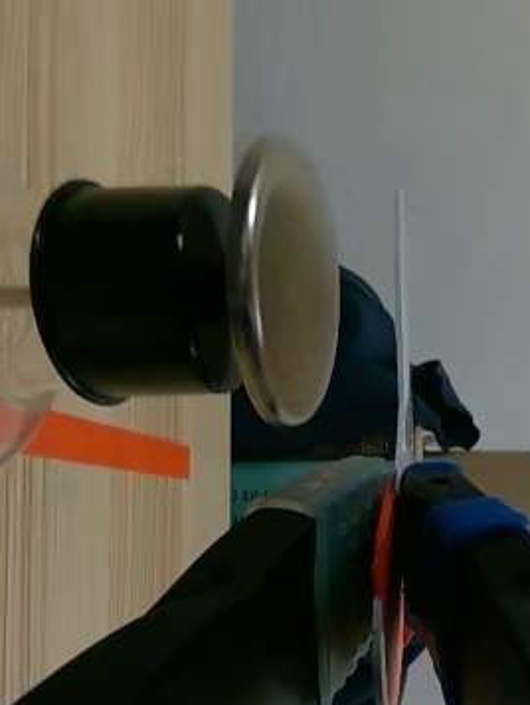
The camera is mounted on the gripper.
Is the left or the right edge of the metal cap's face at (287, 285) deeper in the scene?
Right.

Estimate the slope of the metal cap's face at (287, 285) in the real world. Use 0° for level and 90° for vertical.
4°.

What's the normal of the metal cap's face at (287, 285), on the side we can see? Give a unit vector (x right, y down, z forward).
x=0.93, y=-0.02, z=-0.37

